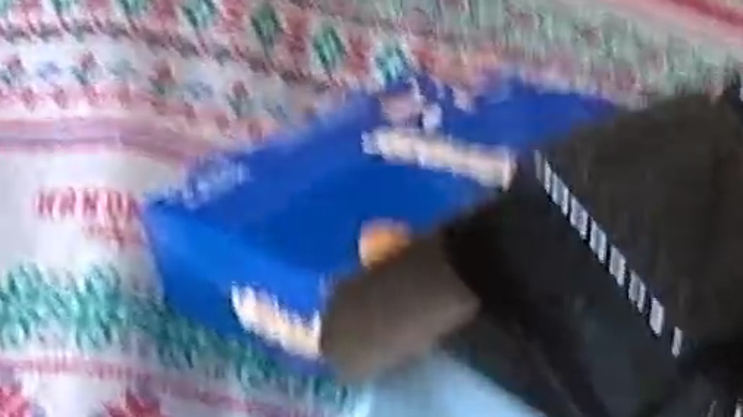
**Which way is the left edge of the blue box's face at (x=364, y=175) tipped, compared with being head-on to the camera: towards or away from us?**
away

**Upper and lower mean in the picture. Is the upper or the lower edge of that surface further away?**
upper

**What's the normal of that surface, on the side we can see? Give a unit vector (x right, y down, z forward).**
[-0.10, -0.88, -0.47]

